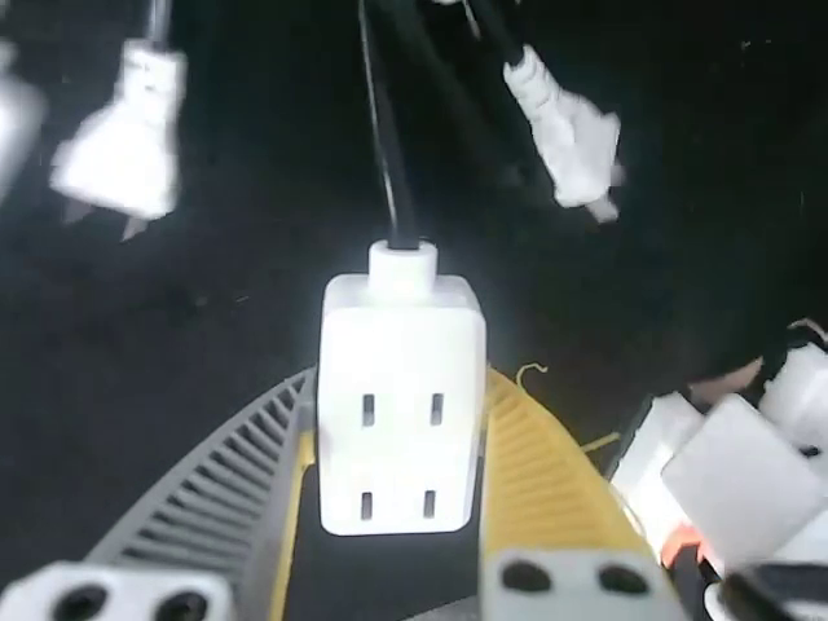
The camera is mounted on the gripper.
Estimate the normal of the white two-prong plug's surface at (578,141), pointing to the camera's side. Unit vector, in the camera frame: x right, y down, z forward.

[0.28, 0.41, -0.87]

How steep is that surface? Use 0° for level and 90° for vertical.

10 degrees

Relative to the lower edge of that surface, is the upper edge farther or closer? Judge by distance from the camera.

closer

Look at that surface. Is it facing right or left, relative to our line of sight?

right

